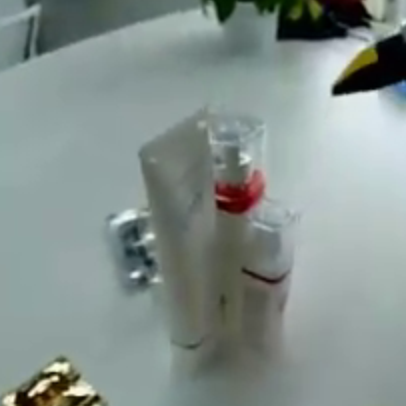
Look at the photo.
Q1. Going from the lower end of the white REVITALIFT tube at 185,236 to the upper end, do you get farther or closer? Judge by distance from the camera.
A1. Closer

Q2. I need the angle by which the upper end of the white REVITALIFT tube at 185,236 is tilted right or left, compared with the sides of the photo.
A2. Left by 3°

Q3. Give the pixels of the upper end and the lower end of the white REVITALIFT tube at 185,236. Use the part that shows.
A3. 177,112 and 191,361

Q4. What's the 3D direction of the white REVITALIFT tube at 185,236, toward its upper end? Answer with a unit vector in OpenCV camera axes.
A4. [-0.03, -0.87, -0.50]

